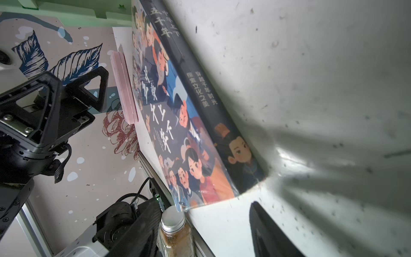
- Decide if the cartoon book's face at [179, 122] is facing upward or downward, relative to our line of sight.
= downward
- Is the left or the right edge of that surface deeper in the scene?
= the left edge
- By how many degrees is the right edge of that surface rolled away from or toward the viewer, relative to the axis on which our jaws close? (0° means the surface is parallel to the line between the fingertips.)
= 53 deg toward the viewer
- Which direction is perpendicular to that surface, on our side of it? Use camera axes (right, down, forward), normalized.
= (-0.79, 0.27, -0.55)
